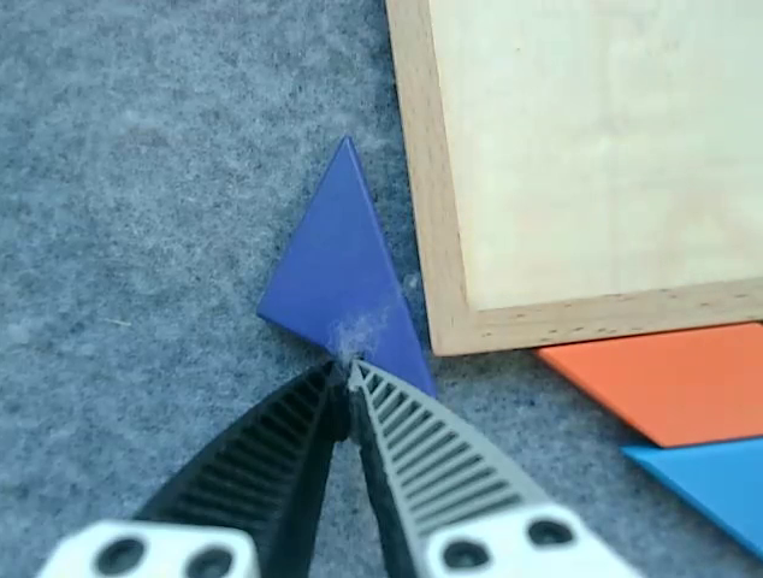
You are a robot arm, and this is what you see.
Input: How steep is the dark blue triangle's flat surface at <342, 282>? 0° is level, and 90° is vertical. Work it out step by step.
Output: Normal (right, down, forward): x=-0.04, y=-0.08, z=-1.00
Up: x=-0.08, y=-0.08, z=-0.99
Result: 2 deg
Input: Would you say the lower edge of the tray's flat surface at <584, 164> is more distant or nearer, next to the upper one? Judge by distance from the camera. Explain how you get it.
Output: Normal (right, down, forward): x=-0.03, y=-0.10, z=-0.99
Result: Nearer
